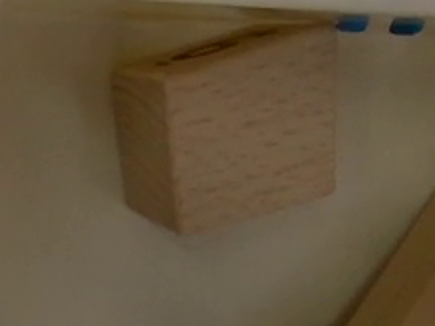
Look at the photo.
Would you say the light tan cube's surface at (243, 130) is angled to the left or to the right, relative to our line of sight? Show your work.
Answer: Normal (right, down, forward): x=0.41, y=0.18, z=-0.89
Result: Right.
